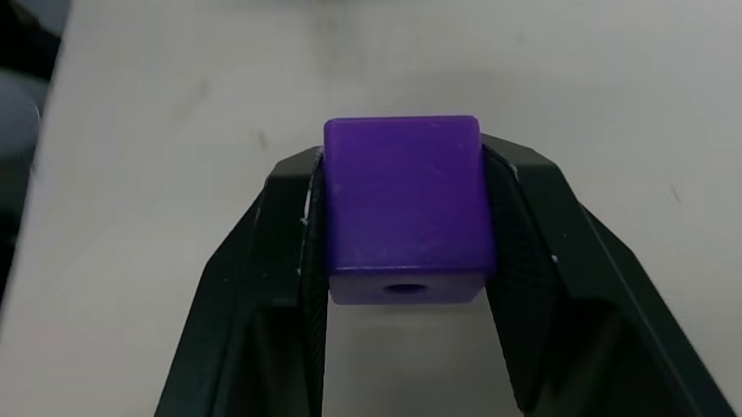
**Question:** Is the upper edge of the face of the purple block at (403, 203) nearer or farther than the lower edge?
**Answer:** farther

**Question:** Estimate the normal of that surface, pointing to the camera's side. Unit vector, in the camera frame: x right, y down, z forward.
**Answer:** (0.01, -0.33, -0.94)

